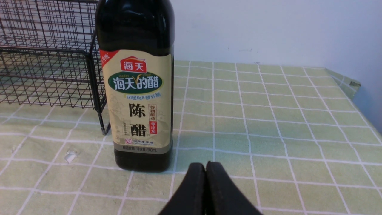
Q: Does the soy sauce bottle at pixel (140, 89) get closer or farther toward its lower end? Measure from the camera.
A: farther
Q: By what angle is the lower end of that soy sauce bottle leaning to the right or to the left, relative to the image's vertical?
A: 5° right
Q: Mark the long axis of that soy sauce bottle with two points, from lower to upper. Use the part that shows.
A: (148, 173) and (132, 0)
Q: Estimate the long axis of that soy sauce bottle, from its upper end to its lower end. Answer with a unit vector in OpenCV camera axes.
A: [-0.03, 0.81, 0.58]
